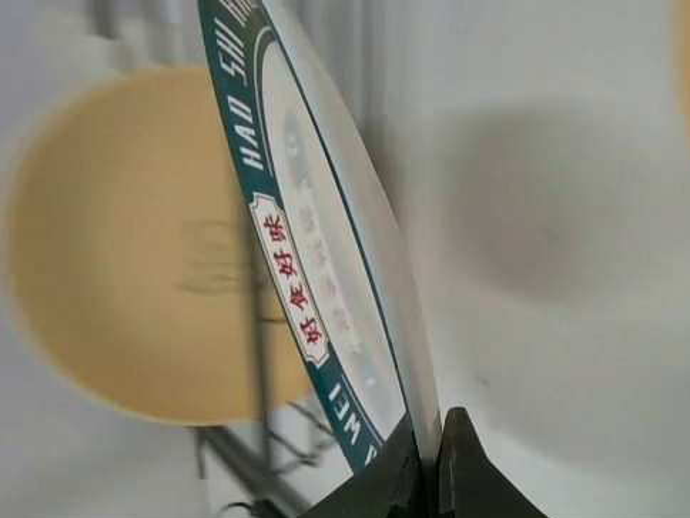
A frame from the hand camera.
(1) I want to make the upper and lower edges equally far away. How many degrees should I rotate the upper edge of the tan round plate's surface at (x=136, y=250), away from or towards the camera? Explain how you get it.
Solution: Normal (right, down, forward): x=0.26, y=0.24, z=-0.94
Result: turn it 14° away from the camera
